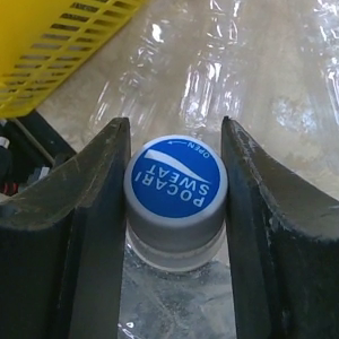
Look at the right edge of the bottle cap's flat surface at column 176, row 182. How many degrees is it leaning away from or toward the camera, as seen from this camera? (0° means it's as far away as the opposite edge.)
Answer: Away by 3°
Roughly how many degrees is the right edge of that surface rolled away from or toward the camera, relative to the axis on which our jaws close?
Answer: Away by 3°
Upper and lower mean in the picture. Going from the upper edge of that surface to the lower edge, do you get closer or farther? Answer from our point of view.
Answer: Closer
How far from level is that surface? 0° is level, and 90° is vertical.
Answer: 46°
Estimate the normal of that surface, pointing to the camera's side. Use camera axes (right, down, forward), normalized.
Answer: x=0.03, y=-0.47, z=-0.88
